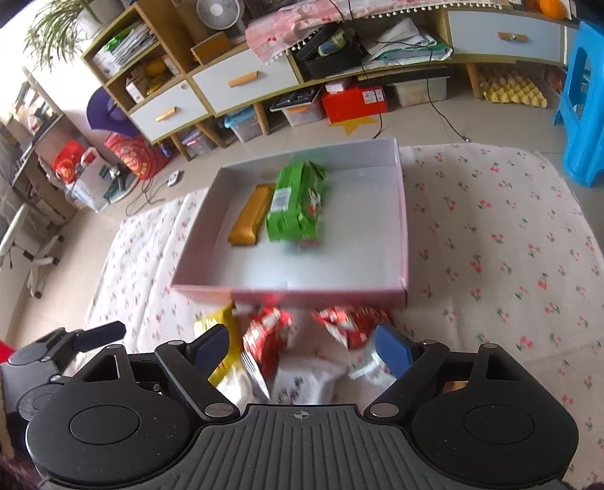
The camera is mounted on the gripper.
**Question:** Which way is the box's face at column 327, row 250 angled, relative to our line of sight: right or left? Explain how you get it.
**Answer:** Normal (right, down, forward): [-0.33, -0.52, -0.79]
Result: Left.

